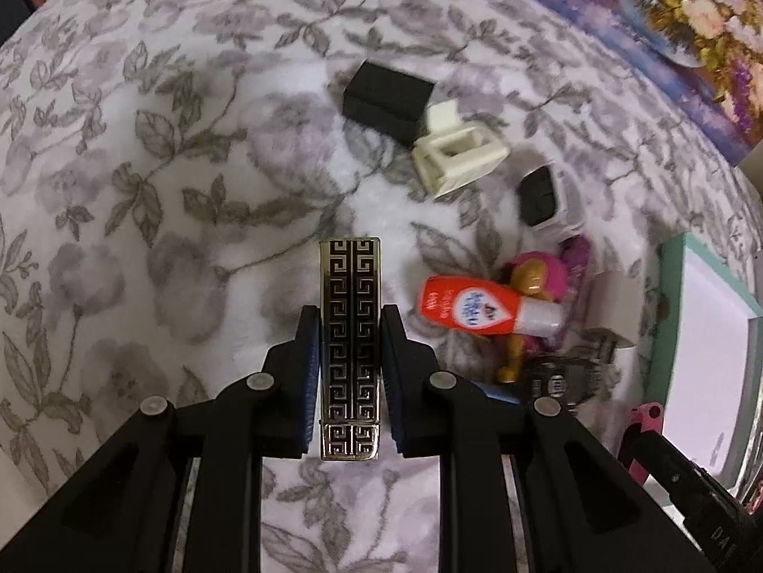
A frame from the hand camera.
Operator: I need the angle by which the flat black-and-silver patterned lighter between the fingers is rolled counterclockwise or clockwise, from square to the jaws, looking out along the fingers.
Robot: CW by 1 degree.
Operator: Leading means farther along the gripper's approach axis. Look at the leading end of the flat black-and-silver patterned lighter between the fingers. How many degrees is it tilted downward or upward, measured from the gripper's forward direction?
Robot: Up by 60 degrees.
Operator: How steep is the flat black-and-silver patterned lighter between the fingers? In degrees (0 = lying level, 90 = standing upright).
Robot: 5 degrees.
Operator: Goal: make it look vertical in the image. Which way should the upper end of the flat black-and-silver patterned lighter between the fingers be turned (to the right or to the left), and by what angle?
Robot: Turn it left by 1 degree.
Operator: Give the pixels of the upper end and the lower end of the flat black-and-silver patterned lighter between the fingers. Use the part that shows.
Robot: (350, 237) and (347, 461)
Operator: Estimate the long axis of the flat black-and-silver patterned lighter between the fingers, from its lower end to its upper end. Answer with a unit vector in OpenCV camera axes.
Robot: (0.00, -1.00, 0.09)
